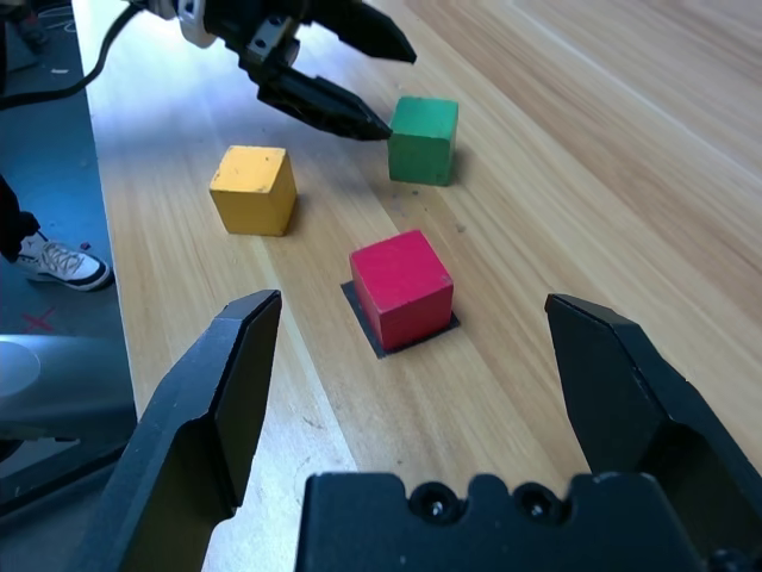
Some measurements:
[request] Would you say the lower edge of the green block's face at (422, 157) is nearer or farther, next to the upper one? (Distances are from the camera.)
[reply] Farther.
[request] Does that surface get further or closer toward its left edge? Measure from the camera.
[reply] Further.
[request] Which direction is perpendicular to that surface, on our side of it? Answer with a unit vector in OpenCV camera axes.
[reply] (-0.26, 0.74, -0.61)
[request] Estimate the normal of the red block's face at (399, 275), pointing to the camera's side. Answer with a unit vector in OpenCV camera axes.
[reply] (-0.06, -0.56, -0.83)
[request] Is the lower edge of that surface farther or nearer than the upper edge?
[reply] Nearer.
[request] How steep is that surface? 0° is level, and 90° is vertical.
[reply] 1°.
